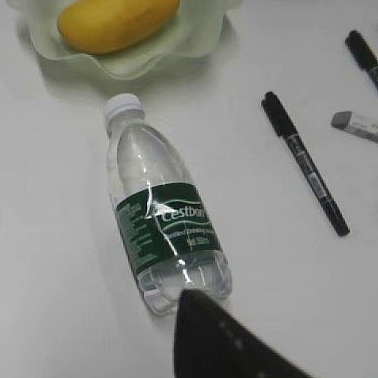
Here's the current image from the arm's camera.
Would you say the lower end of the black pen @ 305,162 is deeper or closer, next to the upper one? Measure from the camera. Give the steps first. Ends: lower 346,234; upper 265,93
Axis, upper to lower (right, down, forward): (0.35, 0.85, -0.39)
Result: closer
